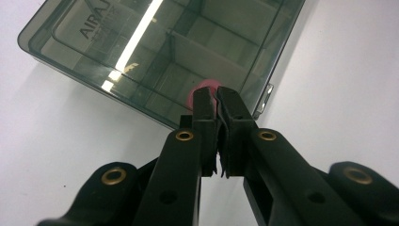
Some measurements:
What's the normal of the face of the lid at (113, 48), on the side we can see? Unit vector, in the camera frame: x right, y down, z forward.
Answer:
[0.13, -0.25, -0.96]
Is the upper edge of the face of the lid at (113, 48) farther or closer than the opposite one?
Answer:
farther
